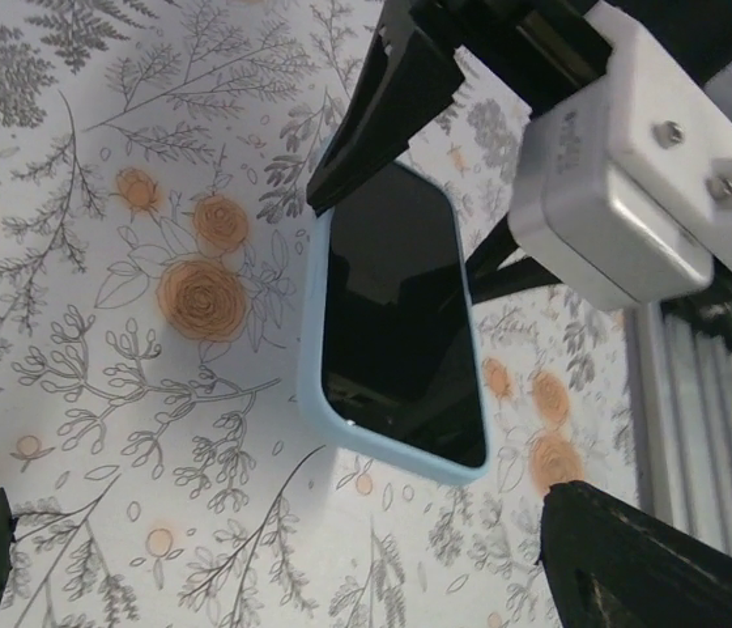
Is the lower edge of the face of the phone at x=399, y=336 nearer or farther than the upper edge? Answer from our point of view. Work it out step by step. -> Normal (right, down, forward): (0.60, -0.50, -0.63)
Result: Nearer
